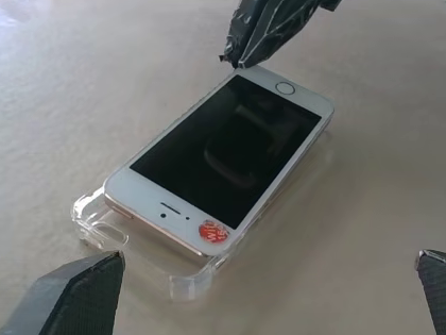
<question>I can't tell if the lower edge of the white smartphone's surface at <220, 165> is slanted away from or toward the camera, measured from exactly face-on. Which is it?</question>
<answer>toward</answer>
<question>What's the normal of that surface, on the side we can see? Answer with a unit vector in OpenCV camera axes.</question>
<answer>x=0.15, y=-0.68, z=-0.72</answer>
